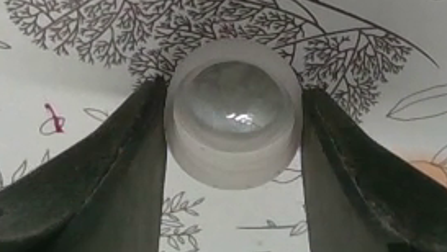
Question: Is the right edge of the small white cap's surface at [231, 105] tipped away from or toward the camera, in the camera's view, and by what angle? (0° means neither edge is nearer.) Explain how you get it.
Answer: Normal (right, down, forward): (0.00, 0.30, -0.95)
Result: away by 1°

